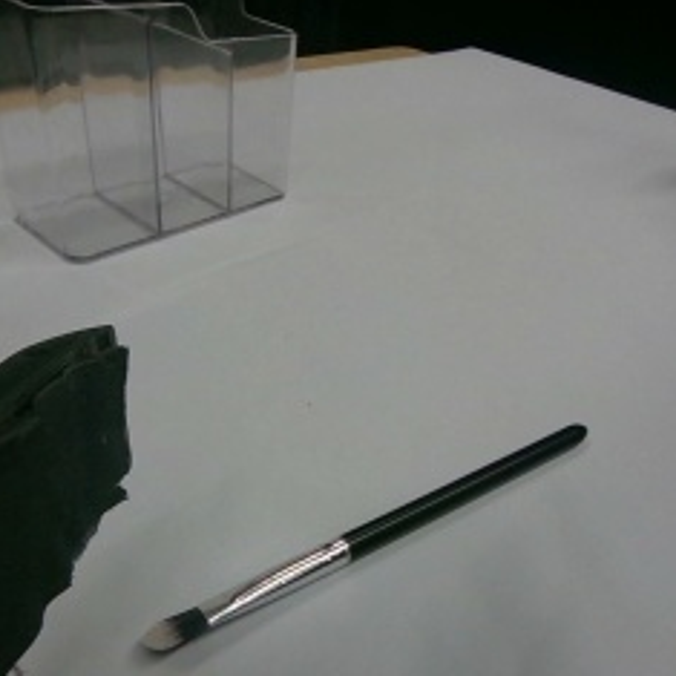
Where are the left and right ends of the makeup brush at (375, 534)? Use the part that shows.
(144, 648) and (585, 429)
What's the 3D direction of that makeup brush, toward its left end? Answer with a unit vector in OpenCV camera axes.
[-0.85, 0.25, -0.46]
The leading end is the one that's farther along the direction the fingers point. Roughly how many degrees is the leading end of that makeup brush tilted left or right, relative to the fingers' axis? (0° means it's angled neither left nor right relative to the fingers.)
55 deg right.
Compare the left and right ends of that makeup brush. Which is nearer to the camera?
The left end.
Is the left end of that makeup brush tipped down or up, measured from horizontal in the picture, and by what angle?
26 deg down.
